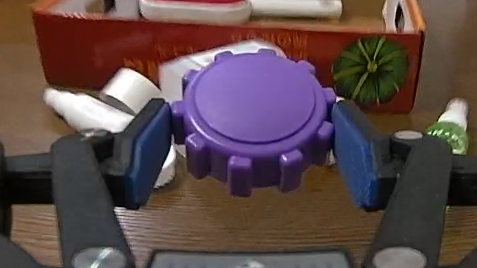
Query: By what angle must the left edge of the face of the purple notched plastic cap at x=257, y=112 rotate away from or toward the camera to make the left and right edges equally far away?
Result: turn it 1 degree toward the camera
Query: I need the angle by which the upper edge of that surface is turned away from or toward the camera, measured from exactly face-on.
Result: 35 degrees away from the camera
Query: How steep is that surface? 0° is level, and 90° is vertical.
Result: 25 degrees
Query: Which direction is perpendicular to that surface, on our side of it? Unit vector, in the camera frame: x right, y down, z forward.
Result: x=-0.04, y=-0.54, z=-0.84
